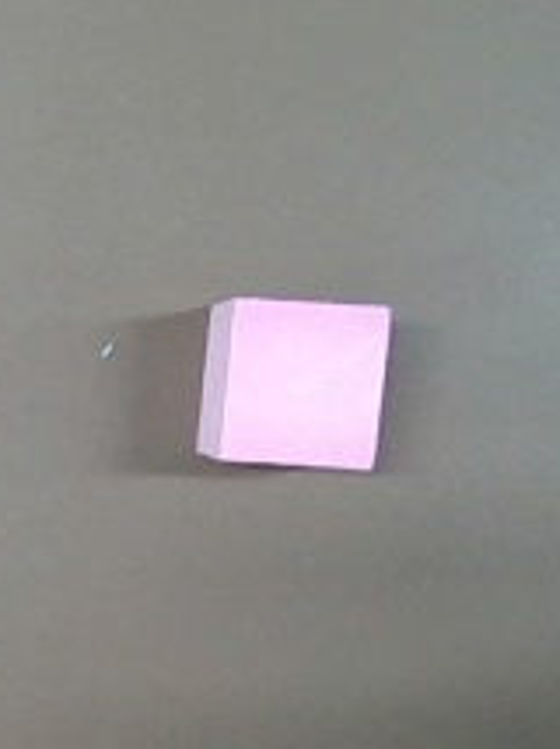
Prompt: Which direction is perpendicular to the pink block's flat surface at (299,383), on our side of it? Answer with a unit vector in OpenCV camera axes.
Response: x=0.21, y=-0.02, z=-0.98

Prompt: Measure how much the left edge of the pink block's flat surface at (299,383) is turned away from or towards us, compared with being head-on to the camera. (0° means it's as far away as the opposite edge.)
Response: 13 degrees towards.

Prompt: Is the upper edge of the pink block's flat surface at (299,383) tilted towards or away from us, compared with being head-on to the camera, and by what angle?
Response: 1 degree away.

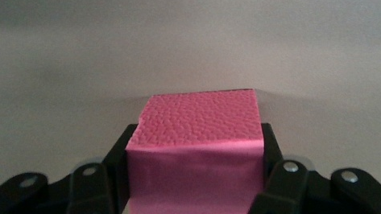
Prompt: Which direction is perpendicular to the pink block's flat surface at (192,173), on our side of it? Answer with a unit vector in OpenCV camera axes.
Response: x=-0.05, y=0.41, z=-0.91

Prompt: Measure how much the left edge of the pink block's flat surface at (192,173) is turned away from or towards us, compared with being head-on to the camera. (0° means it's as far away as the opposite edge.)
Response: 3 degrees away.

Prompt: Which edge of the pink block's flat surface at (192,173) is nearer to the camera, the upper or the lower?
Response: Upper.

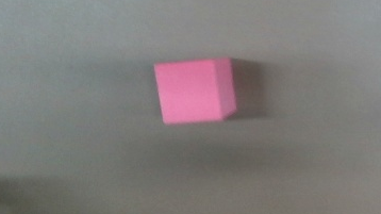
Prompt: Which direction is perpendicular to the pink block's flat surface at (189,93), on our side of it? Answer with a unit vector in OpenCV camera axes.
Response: x=-0.34, y=0.17, z=-0.93

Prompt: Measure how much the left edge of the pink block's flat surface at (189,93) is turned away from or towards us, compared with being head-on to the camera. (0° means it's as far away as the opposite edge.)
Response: 20 degrees away.

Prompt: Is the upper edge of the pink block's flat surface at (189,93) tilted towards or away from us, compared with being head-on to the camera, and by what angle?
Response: 8 degrees towards.

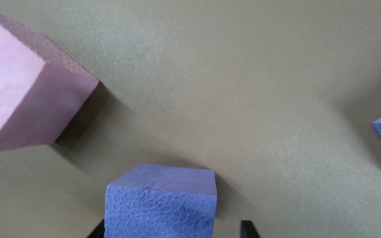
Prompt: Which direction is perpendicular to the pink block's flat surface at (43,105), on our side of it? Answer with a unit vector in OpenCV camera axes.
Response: x=0.78, y=0.63, z=-0.07

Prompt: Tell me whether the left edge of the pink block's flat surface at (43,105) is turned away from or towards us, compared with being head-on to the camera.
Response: Towards.

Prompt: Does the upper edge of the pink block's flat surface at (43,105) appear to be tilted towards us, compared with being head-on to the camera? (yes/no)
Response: Yes.

